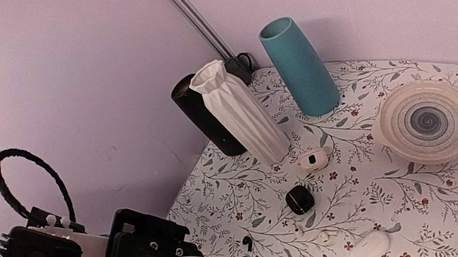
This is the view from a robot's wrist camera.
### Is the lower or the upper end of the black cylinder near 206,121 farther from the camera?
lower

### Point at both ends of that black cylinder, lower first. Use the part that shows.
239,156 and 173,86

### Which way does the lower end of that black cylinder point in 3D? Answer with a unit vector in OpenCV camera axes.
[0.56, 0.64, 0.52]

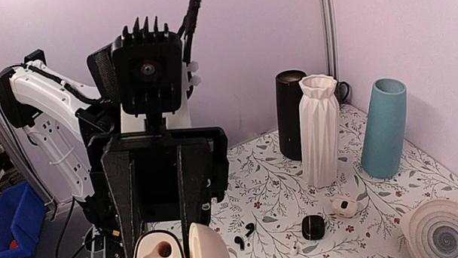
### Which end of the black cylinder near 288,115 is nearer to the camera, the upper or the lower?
upper

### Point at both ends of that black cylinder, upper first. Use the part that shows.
287,70 and 288,160

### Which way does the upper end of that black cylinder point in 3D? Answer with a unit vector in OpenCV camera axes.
[-0.13, -0.85, -0.51]

